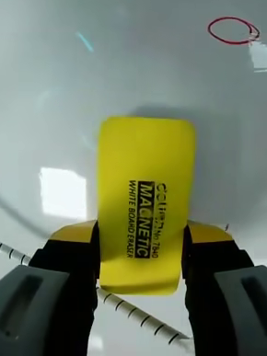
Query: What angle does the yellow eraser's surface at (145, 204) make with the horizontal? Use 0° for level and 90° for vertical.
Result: 4 deg.
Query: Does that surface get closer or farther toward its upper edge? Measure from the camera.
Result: Closer.
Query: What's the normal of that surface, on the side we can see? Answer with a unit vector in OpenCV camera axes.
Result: (-0.02, 0.14, -0.99)
